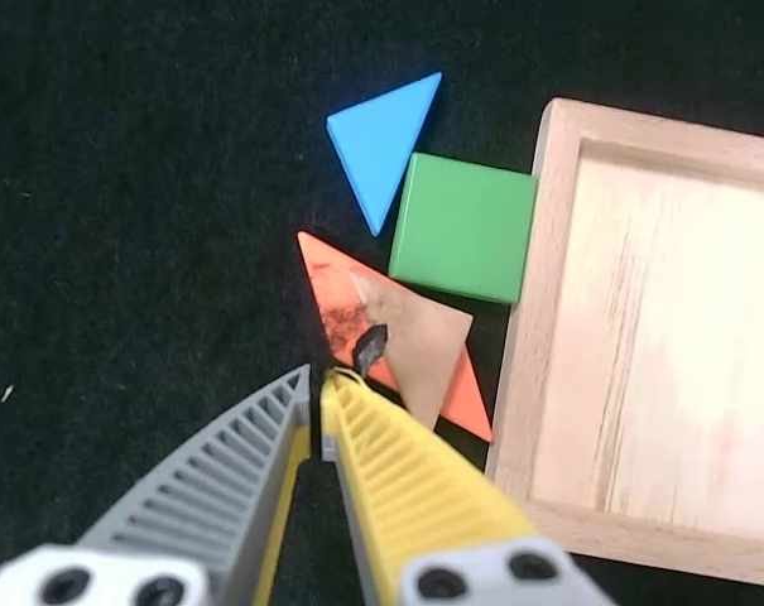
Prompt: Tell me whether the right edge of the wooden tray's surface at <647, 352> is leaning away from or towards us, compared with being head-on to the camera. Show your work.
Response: Normal (right, down, forward): x=0.10, y=-0.07, z=-0.99
Result: Away

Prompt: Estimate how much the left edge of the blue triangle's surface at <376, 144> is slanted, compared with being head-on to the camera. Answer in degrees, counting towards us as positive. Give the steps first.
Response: Normal (right, down, forward): x=0.10, y=-0.09, z=-0.99
Result: 6

